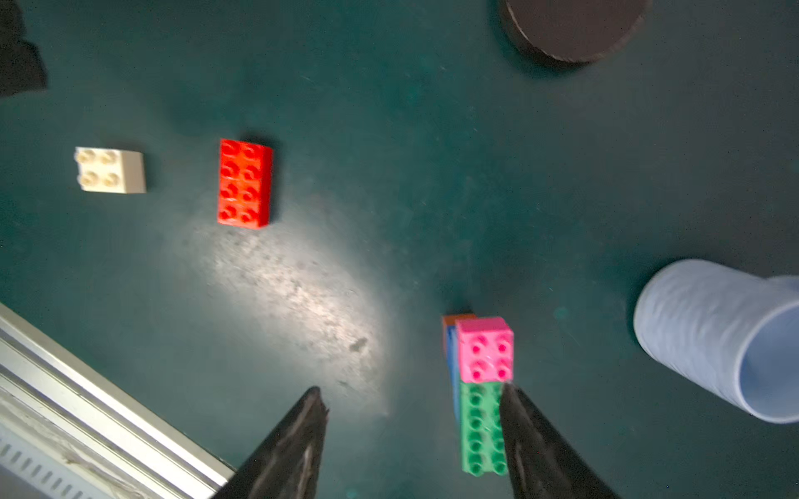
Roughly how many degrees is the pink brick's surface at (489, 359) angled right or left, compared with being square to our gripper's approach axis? Right by 5 degrees.
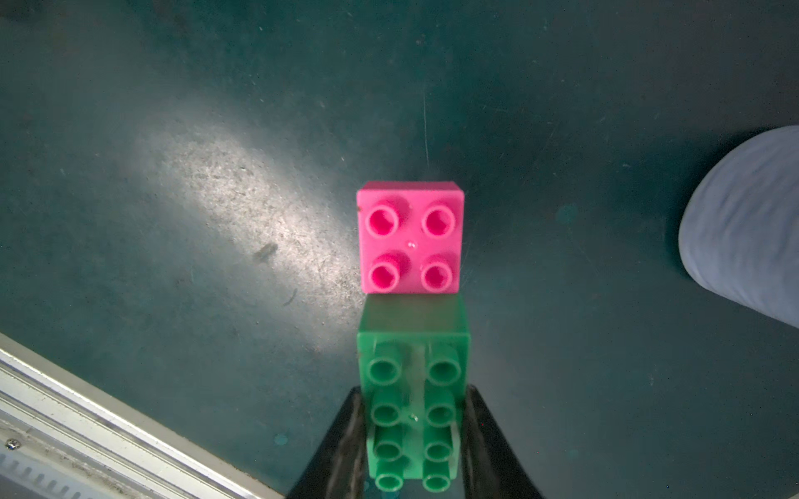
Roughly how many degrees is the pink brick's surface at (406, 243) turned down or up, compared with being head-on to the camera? Down by 14 degrees.
